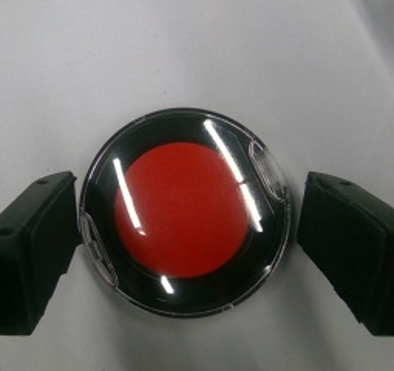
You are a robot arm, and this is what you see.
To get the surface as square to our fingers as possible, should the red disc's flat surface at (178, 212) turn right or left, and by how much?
turn it 4 degrees right

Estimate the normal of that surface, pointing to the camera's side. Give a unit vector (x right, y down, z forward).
[0.04, -0.07, -1.00]

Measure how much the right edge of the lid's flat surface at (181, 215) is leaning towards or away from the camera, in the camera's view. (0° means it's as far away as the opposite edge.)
0 degrees

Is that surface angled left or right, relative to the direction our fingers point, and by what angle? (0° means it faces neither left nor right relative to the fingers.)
4 degrees left

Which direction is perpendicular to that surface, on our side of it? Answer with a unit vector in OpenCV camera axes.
[0.04, -0.06, -1.00]

